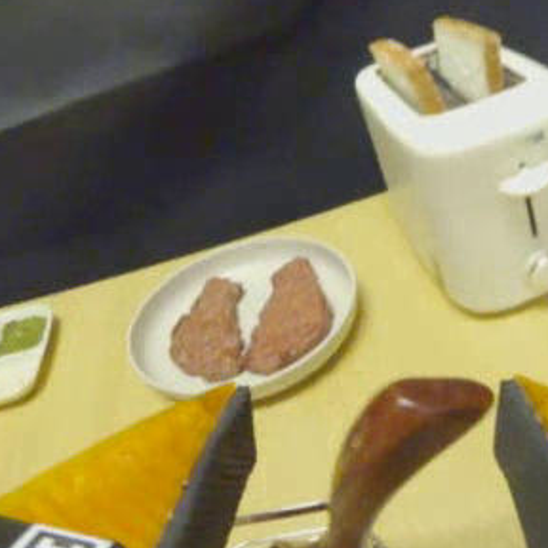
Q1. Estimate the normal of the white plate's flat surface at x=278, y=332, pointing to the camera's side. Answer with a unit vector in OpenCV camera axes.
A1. (-0.35, -0.75, -0.57)

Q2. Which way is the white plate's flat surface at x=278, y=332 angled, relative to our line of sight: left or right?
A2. left

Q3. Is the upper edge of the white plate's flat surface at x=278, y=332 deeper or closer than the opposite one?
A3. deeper

